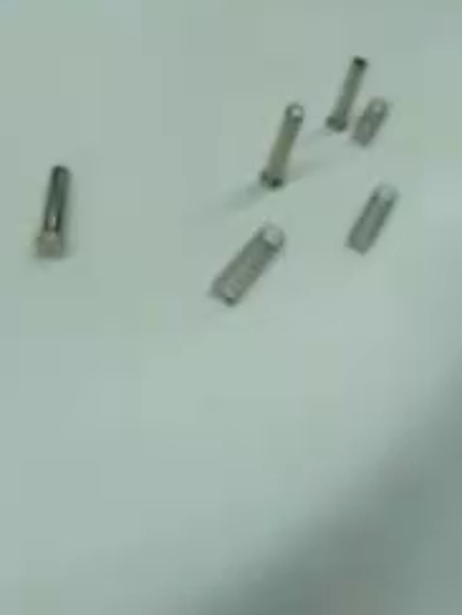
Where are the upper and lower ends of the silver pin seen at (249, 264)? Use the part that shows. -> (278, 228) and (220, 299)
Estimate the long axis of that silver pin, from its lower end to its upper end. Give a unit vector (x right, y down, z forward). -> [0.53, -0.68, 0.51]
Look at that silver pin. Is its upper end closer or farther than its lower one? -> farther
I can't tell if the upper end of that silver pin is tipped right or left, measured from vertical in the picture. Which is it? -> right
